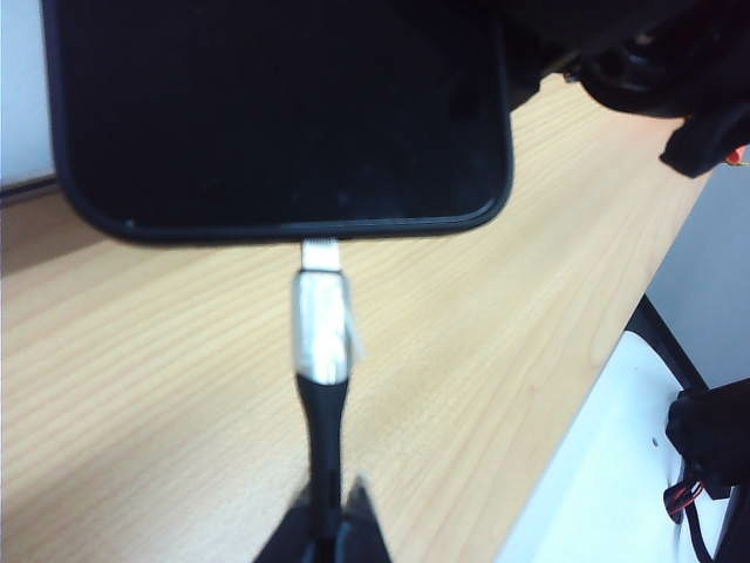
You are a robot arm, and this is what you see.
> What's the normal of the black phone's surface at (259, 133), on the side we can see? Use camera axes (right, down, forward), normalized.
(0.37, -0.15, -0.91)
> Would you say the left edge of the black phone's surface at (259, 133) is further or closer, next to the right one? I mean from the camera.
Closer.
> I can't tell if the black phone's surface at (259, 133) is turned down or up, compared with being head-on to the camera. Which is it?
Up.
